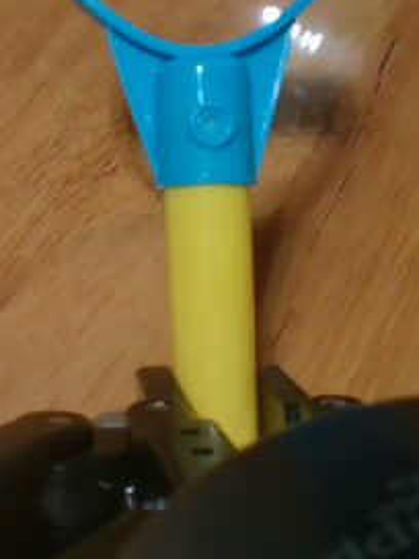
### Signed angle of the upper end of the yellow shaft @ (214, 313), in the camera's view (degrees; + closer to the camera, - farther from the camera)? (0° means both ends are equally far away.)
4

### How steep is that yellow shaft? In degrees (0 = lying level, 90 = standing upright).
18 degrees.

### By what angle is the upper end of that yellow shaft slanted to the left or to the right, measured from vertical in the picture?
Left by 6 degrees.

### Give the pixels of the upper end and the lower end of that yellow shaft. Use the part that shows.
(201, 185) and (228, 447)

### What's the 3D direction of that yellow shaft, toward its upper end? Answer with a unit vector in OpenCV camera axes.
x=-0.09, y=-0.99, z=-0.04

